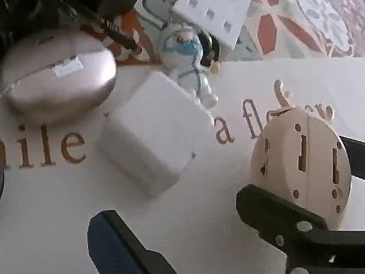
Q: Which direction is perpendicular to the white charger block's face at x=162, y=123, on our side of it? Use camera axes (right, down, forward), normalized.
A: (0.40, -0.43, -0.81)
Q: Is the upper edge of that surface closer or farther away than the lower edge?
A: Farther away
